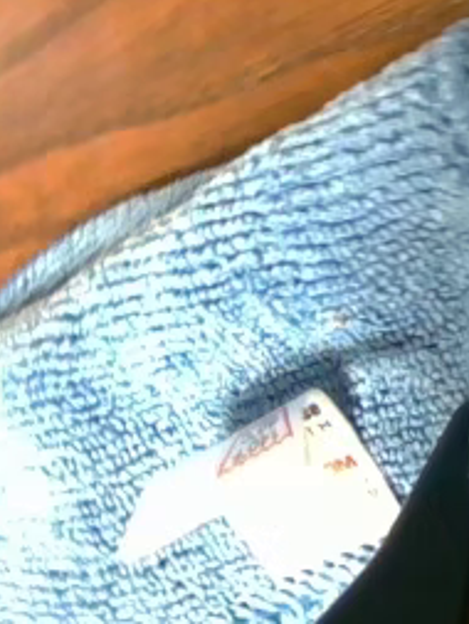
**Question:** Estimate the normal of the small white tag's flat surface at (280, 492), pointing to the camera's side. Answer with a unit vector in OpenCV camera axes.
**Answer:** [-0.67, 0.18, -0.72]

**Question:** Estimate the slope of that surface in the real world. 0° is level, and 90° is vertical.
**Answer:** 4°.

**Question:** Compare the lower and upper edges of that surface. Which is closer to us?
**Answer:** Upper.

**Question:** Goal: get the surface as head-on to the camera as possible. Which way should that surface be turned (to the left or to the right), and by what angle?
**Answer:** Turn it right by 41°.

